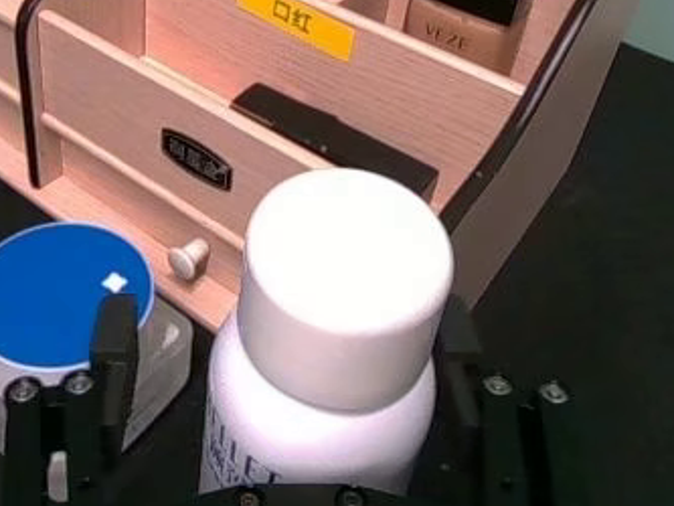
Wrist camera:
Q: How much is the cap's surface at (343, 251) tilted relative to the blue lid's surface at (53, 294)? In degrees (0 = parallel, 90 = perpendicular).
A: 8°
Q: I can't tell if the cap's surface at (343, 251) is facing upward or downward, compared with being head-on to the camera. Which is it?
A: Up
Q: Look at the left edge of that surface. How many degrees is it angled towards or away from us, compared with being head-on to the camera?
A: Towards by 7°
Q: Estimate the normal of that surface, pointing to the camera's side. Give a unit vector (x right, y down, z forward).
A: [0.10, -0.56, -0.82]
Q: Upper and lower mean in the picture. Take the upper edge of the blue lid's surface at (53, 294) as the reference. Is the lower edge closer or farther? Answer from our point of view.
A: Closer
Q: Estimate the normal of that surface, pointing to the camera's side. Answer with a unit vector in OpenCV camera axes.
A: [0.13, -0.66, -0.74]
